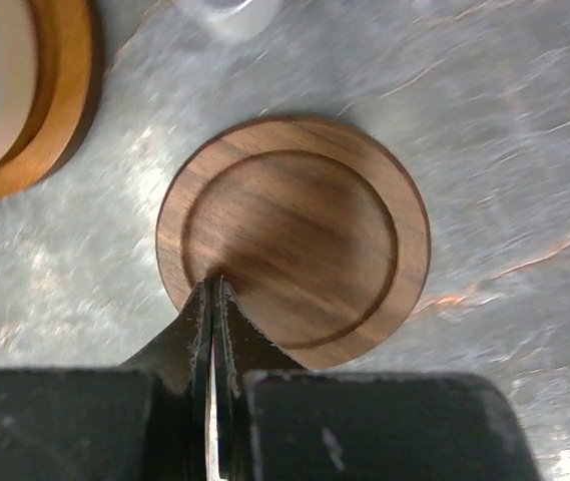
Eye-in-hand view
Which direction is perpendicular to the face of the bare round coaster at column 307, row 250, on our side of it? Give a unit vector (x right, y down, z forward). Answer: x=-0.06, y=0.32, z=-0.95
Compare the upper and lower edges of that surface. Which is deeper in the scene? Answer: Lower
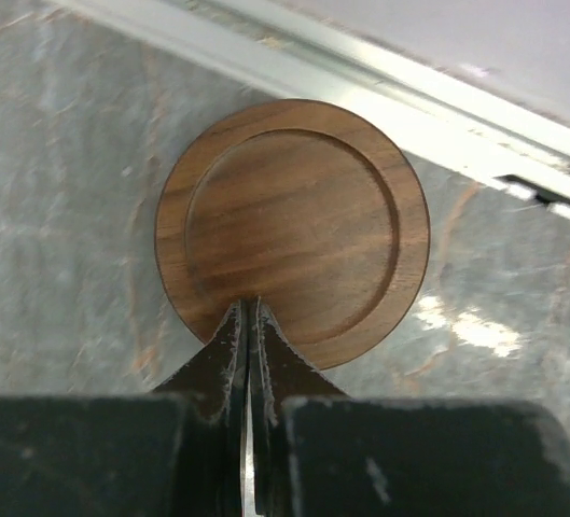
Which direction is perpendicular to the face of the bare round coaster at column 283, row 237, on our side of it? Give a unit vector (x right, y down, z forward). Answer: x=0.01, y=0.06, z=-1.00
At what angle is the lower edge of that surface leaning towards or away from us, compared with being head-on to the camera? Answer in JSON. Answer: {"direction": "away", "degrees": 1}
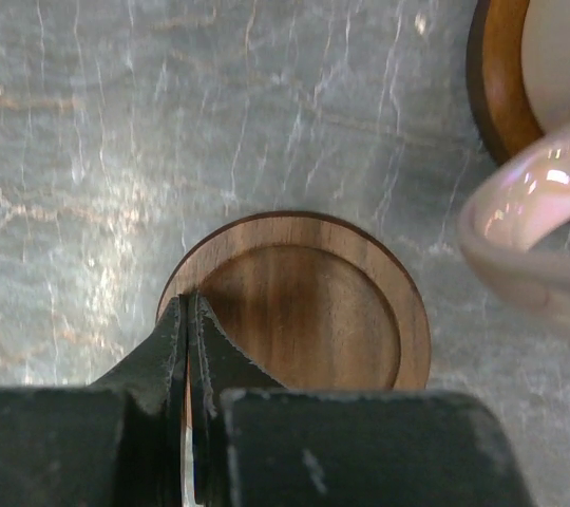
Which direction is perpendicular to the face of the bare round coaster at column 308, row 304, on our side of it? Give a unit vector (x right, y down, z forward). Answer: x=0.02, y=0.20, z=-0.98
